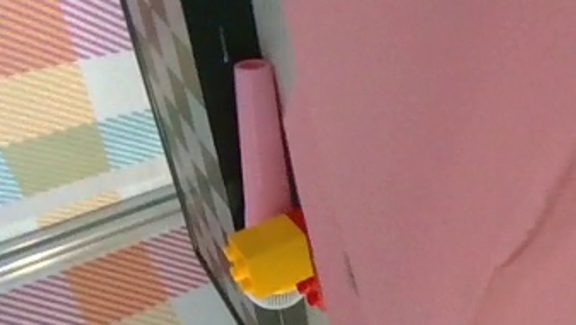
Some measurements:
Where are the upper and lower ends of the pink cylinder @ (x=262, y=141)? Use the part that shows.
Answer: (x=253, y=59) and (x=271, y=222)
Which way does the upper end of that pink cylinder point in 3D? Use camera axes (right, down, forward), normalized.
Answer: (-0.07, -0.90, -0.43)
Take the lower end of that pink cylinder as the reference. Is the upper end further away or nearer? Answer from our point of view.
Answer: Nearer.
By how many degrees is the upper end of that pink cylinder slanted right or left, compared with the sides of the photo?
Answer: Left by 6 degrees.
